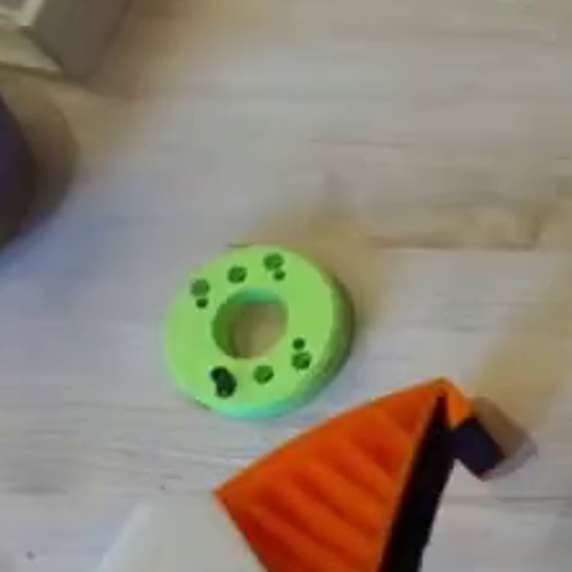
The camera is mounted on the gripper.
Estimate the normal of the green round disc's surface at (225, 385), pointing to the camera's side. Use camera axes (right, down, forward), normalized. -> (-0.36, -0.38, -0.85)
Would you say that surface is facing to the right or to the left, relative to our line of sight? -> Left.
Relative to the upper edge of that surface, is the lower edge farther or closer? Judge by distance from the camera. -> Closer.
